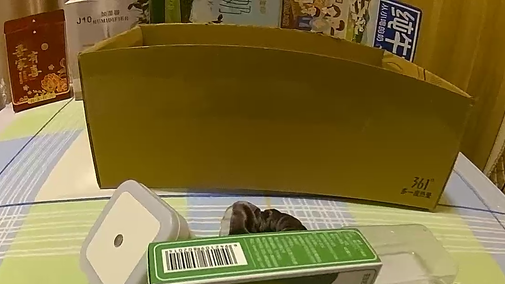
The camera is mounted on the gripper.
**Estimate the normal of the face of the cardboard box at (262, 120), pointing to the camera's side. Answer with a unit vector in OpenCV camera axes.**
x=0.07, y=0.43, z=-0.90

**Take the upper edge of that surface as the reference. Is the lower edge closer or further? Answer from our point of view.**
further

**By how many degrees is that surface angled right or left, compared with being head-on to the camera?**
right by 6 deg

